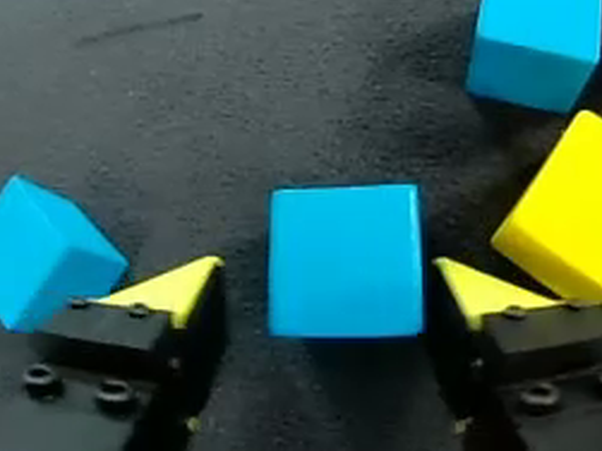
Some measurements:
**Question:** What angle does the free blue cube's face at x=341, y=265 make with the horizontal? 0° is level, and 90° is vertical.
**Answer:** 1 deg

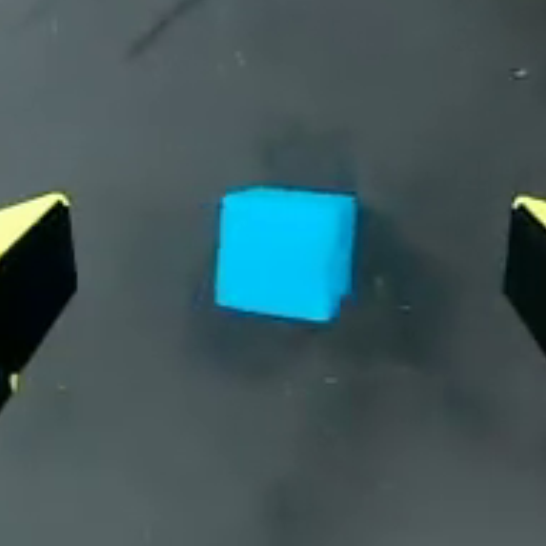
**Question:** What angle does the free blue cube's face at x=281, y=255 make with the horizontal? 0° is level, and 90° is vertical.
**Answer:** 1 deg

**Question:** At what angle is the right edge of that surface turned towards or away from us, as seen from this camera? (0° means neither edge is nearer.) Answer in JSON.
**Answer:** {"direction": "towards", "degrees": 15}

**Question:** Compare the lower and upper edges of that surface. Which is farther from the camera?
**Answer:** The lower edge

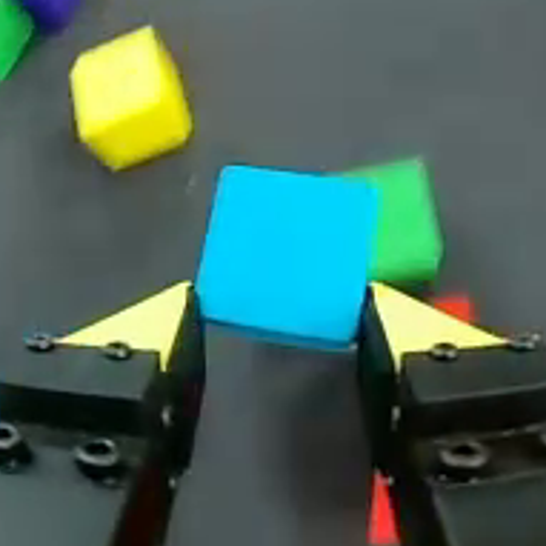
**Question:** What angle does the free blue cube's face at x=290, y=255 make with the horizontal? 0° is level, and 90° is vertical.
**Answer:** 8 deg

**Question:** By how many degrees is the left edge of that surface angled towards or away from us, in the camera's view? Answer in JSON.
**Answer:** {"direction": "away", "degrees": 2}

